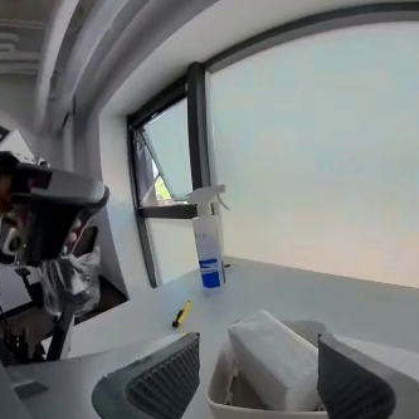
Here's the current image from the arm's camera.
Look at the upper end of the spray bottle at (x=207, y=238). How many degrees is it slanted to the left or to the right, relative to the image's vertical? to the left by 6°
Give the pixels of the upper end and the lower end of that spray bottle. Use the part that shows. (x=203, y=186) and (x=213, y=289)
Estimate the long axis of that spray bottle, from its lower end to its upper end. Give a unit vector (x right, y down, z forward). x=-0.08, y=-1.00, z=0.02
